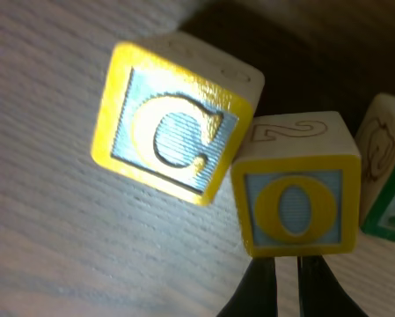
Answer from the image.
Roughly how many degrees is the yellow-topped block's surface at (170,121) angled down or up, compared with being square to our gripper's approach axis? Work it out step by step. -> Normal (right, down, forward): [-0.26, 0.43, -0.86]
Fingers: [0.26, -0.42, 0.87]
Result: down by 1 degree
